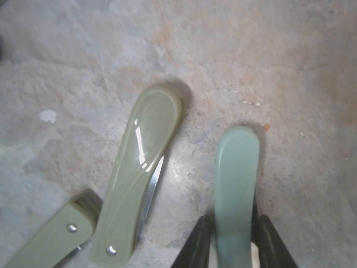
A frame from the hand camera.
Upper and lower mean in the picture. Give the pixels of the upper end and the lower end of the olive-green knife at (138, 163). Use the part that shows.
(164, 85) and (105, 267)
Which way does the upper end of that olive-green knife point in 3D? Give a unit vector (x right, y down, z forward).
(0.32, -0.89, -0.33)
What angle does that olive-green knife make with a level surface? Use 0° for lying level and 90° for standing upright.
3 deg
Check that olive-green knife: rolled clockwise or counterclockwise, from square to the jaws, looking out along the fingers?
CW
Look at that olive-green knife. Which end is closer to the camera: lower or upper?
upper
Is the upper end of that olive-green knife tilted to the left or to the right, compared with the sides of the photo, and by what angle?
right by 18 deg
